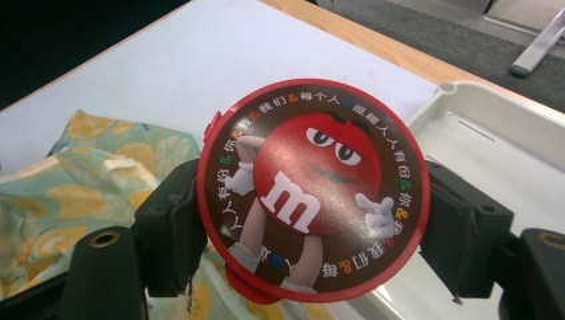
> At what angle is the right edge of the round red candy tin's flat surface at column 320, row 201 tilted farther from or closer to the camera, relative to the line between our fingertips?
0 deg
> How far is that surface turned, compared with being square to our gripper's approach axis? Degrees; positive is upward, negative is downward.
35
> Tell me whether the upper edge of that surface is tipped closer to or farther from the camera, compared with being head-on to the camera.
farther from the camera
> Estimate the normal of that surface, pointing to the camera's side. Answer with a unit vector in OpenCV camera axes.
(0.01, -0.29, -0.96)
